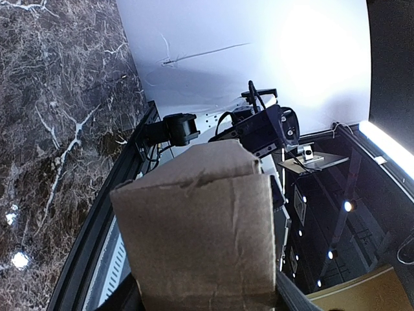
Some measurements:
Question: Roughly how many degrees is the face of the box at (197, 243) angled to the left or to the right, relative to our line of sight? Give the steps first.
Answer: Normal (right, down, forward): [-0.06, 0.06, -1.00]
Result: 6 deg left

